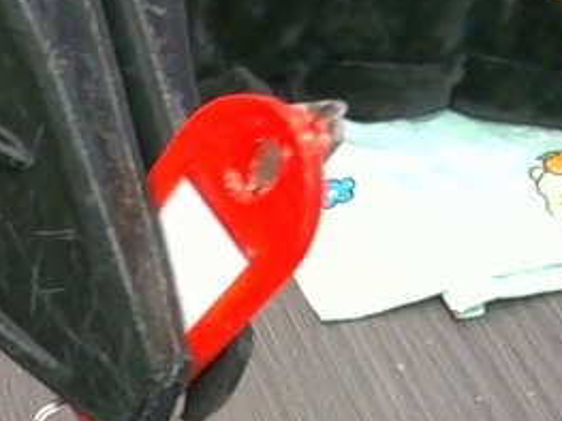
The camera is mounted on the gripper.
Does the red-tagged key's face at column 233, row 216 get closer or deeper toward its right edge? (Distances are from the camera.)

closer

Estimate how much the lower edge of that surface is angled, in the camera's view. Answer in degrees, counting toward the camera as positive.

-1

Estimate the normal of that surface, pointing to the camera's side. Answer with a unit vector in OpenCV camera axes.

(-0.61, 0.01, -0.79)

